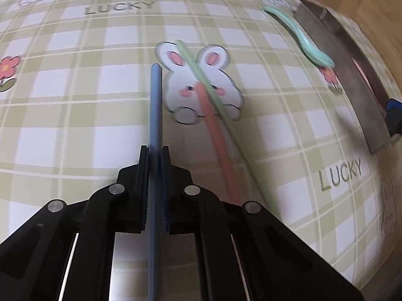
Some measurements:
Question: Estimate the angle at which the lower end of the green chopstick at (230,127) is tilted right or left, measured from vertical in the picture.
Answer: right by 28 degrees

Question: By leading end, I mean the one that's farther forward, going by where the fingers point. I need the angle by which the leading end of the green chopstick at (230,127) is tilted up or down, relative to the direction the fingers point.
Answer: up by 42 degrees

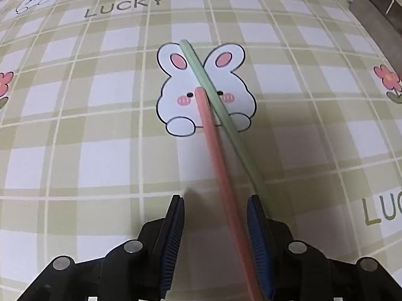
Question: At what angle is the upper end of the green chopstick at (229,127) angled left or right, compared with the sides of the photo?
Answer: left by 28 degrees

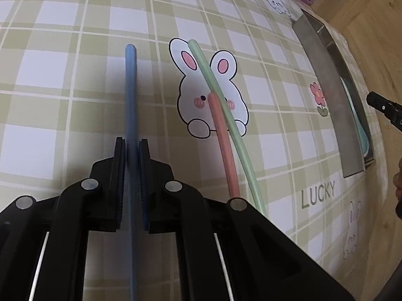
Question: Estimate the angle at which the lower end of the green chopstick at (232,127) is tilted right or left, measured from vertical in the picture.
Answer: right by 22 degrees

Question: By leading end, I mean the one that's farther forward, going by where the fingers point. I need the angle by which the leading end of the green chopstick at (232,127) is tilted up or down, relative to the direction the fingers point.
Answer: up by 50 degrees

